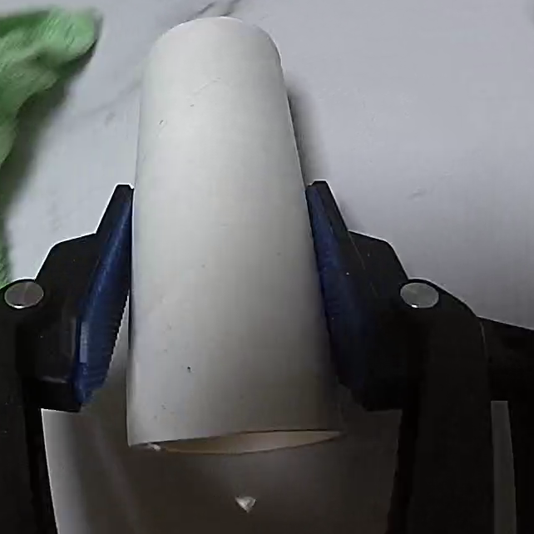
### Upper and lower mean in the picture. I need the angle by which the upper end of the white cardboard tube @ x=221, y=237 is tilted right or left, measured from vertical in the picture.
Left by 3 degrees

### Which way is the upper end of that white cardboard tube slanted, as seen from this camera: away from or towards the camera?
Away

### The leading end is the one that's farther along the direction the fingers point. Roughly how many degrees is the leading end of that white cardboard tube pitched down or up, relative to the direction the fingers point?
Up by 28 degrees

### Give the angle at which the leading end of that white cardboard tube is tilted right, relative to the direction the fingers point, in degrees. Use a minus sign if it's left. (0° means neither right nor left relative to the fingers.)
-2

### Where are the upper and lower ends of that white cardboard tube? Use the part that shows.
x=212, y=17 and x=232, y=453

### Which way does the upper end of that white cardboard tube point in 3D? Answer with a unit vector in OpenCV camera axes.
[-0.09, -0.90, 0.43]

